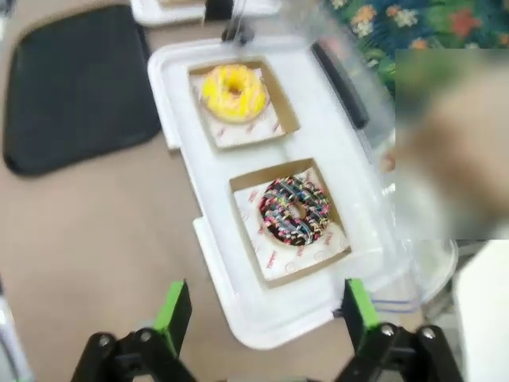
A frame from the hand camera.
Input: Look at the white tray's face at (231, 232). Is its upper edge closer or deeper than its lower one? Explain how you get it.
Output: Normal (right, down, forward): (0.25, -0.30, -0.92)
Result: deeper
